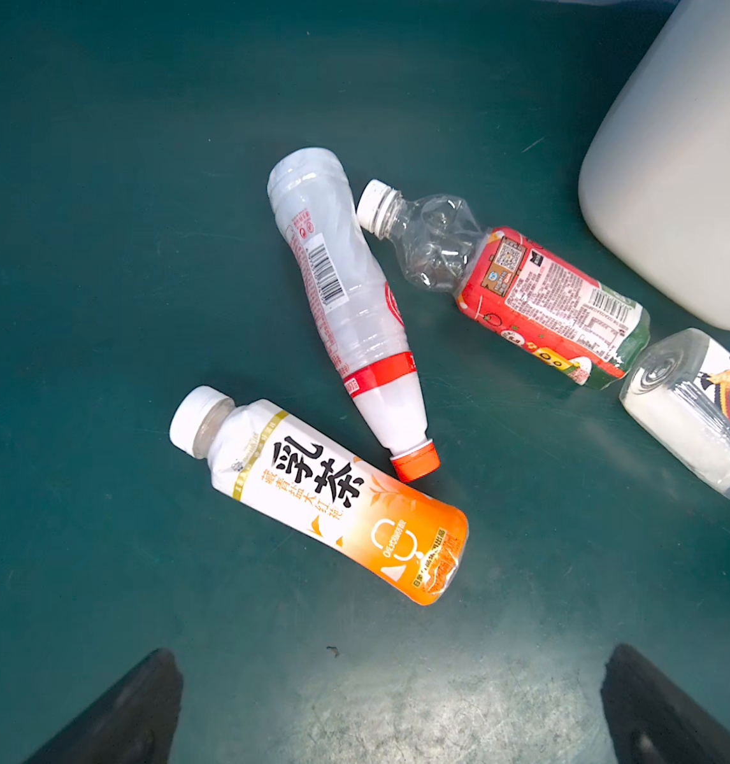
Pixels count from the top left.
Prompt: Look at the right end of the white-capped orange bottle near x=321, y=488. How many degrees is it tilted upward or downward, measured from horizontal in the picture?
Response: 31 deg down

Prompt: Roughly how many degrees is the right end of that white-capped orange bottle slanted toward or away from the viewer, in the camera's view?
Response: 3 deg toward

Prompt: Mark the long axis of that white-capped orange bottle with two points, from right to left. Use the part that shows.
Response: x=456, y=569 and x=180, y=405

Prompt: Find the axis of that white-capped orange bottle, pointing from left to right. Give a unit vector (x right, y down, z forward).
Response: x=0.87, y=0.48, z=-0.07

